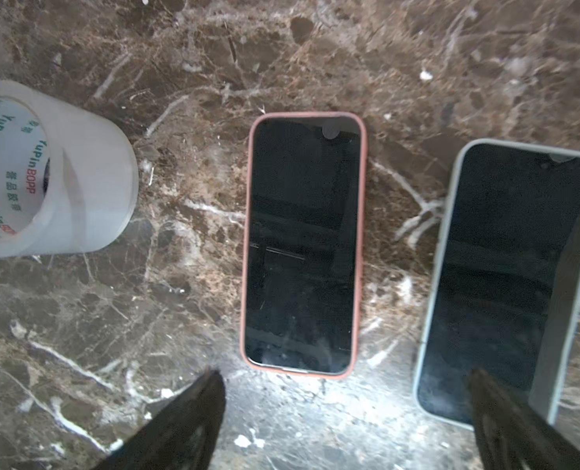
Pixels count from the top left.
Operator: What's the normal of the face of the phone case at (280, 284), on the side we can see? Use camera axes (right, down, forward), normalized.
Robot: x=-0.35, y=0.00, z=-0.94
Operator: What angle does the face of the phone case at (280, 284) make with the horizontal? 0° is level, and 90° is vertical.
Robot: 0°
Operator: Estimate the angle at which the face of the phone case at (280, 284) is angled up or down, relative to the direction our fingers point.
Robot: up by 26°
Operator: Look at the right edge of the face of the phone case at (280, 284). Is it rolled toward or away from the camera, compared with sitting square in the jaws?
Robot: toward the camera
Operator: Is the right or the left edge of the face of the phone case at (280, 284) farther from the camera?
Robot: the left edge
